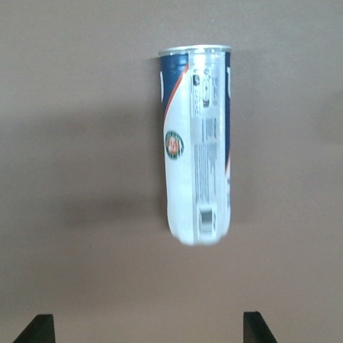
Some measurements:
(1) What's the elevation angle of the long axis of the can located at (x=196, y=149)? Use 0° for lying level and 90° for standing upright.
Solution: 0 degrees.
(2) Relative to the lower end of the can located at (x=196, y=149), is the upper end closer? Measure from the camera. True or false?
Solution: True.
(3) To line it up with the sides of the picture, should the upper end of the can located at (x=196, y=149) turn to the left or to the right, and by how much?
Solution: Turn it 1 degree right.
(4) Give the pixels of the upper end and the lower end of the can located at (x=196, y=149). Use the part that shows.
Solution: (x=194, y=45) and (x=197, y=244)
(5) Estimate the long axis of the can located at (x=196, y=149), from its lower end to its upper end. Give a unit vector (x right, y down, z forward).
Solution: [-0.04, -0.97, -0.26]
